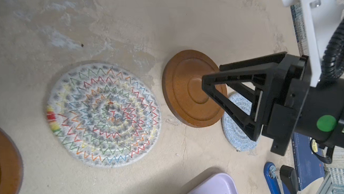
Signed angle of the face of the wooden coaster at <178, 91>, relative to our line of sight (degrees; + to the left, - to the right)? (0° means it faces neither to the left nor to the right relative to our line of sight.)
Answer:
-29
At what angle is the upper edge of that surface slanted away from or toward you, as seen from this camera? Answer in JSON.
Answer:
{"direction": "away", "degrees": 16}
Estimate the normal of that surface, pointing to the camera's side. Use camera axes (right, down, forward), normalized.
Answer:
x=0.44, y=-0.22, z=-0.87
